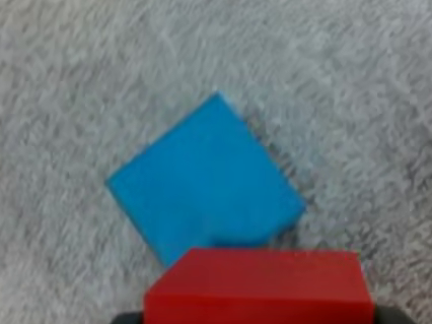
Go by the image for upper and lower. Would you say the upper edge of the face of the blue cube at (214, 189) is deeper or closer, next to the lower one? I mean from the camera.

Deeper.

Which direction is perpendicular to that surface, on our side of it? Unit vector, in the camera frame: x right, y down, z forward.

(-0.09, -0.25, -0.96)

